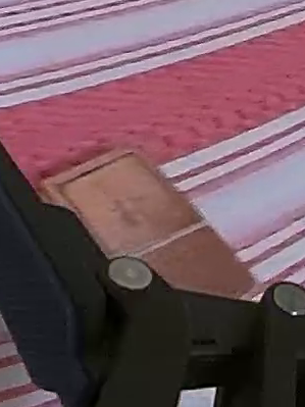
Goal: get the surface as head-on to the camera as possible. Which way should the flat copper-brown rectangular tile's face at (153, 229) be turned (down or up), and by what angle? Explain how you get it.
Normal (right, down, forward): x=0.27, y=-0.65, z=-0.71
Result: Turn it down by 40 deg.
